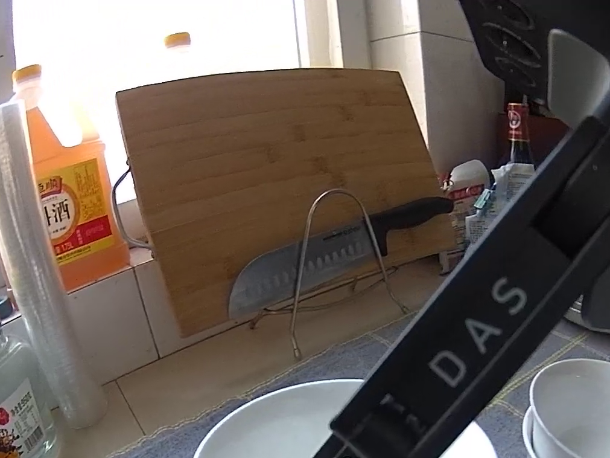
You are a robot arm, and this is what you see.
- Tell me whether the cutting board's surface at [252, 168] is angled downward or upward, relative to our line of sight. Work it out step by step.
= Normal (right, down, forward): x=0.45, y=-0.25, z=-0.86
Result: Up.
